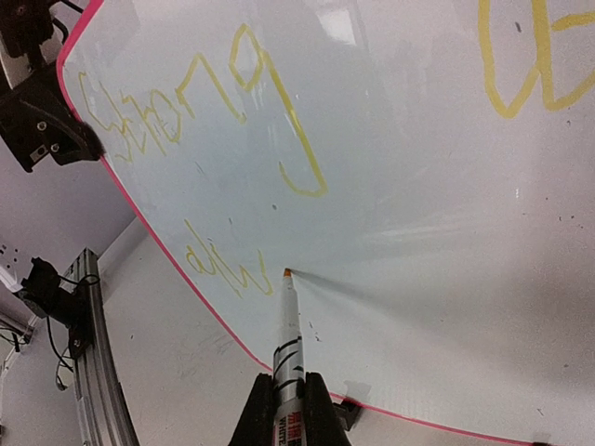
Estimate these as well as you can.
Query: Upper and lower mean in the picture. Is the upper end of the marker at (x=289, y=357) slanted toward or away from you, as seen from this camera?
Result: away
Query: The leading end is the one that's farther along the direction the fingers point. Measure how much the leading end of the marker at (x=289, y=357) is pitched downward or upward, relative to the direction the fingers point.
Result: 2° down
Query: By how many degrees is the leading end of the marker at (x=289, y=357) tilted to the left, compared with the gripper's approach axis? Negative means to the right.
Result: 0
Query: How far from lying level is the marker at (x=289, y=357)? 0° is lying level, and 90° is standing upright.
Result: 20°
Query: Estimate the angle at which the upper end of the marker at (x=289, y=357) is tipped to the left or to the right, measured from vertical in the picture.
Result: 1° right
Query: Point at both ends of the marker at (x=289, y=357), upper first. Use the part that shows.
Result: (x=290, y=269) and (x=288, y=445)
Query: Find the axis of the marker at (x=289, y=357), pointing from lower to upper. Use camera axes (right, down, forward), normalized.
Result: (-0.01, -0.41, 0.91)
